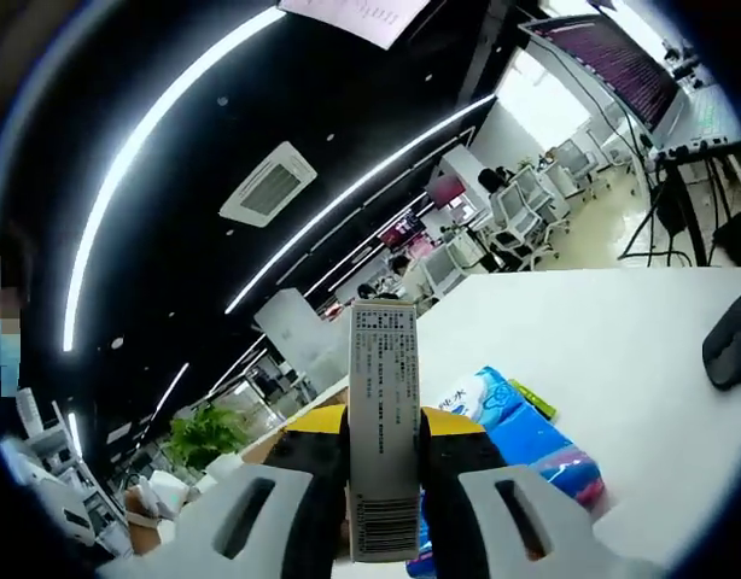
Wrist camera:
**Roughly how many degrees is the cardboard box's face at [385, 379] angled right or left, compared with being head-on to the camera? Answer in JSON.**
{"direction": "right", "degrees": 12}

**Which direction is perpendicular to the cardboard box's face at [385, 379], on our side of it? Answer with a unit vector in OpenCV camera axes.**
x=0.14, y=-0.46, z=-0.87

